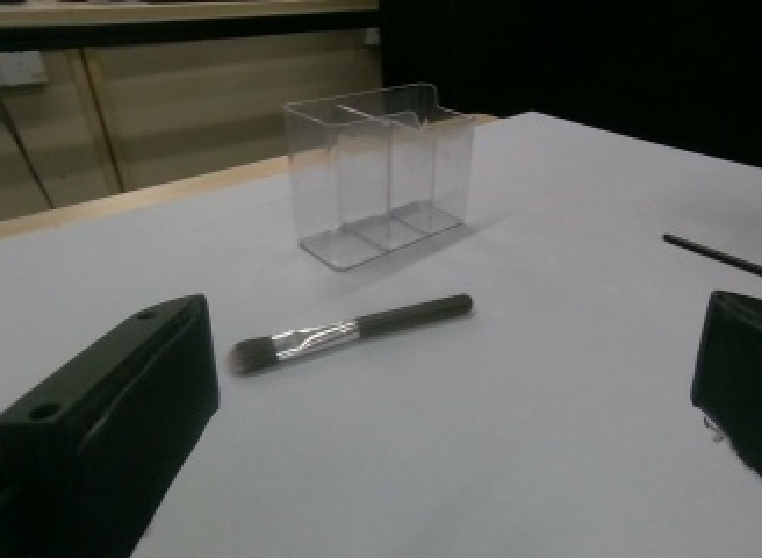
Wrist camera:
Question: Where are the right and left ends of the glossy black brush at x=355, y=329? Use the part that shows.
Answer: x=472, y=301 and x=232, y=360

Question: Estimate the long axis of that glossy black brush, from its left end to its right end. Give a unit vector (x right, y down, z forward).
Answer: x=0.95, y=-0.21, z=0.25

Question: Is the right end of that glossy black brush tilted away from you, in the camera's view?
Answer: yes

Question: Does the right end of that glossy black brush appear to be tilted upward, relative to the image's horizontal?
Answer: yes

